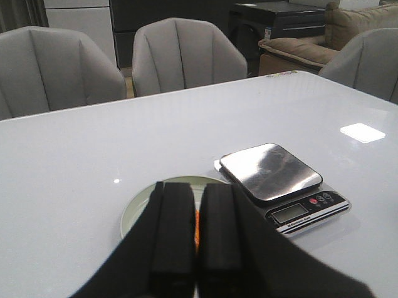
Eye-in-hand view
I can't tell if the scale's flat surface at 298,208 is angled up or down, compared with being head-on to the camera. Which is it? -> up
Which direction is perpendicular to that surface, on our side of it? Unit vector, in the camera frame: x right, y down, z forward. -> [0.05, -0.80, -0.60]
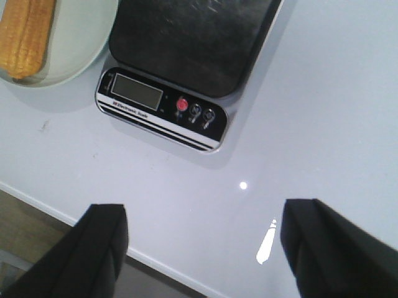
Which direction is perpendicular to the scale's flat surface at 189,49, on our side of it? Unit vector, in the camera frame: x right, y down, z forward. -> [-0.24, 0.08, -0.97]
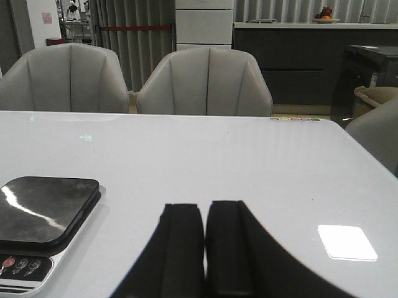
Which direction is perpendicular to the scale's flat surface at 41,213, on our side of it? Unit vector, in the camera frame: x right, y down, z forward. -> [0.00, -0.91, -0.41]
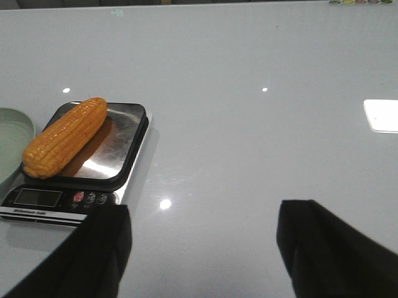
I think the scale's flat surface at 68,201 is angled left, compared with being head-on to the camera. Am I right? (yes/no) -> yes
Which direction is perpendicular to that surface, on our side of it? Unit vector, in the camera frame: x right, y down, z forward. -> [-0.11, -0.60, -0.80]
